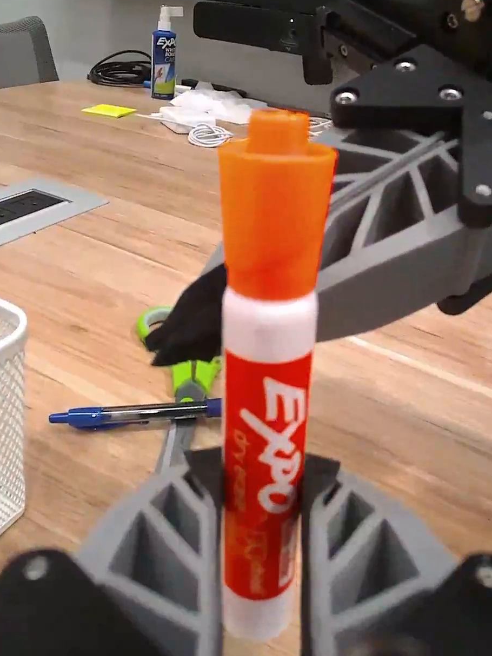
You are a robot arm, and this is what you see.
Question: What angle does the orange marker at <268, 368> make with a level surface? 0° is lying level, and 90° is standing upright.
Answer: 82°

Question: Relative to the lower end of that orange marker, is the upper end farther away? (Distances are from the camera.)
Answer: No

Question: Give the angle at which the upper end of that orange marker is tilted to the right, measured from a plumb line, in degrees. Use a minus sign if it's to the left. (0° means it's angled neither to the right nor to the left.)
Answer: -5

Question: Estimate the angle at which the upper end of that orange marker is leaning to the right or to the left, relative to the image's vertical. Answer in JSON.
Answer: {"direction": "right", "degrees": 3}

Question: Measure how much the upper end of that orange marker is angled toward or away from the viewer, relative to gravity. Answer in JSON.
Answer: {"direction": "away", "degrees": 6}

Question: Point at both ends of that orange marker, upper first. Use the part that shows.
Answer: <282, 110> and <253, 639>

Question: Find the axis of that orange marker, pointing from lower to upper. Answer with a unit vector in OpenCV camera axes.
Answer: x=0.03, y=-0.89, z=-0.45

